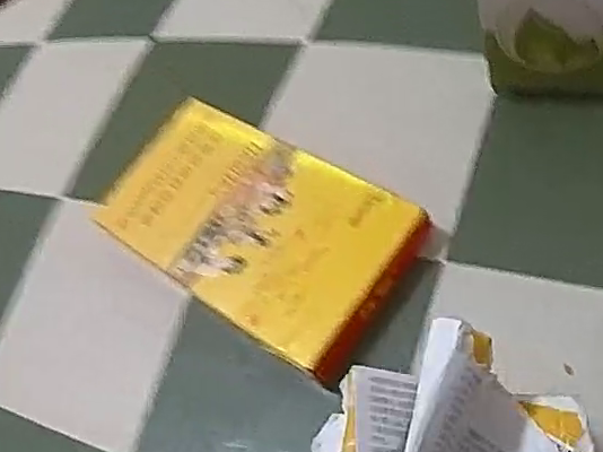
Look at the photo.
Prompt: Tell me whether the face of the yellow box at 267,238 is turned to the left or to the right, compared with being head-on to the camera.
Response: left

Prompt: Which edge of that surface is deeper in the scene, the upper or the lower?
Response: upper

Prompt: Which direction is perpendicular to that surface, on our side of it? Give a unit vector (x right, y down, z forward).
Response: (-0.31, -0.49, -0.81)

